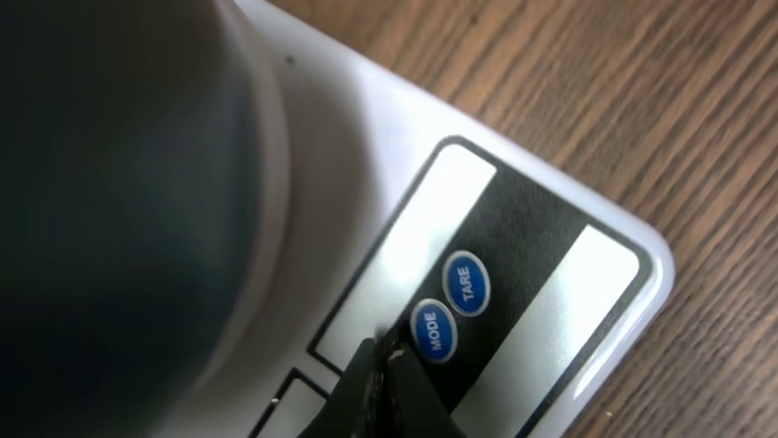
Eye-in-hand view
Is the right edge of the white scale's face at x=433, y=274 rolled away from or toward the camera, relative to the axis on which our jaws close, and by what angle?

13° toward the camera.

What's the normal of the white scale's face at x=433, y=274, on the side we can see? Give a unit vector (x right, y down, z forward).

[-0.23, -0.02, -0.97]

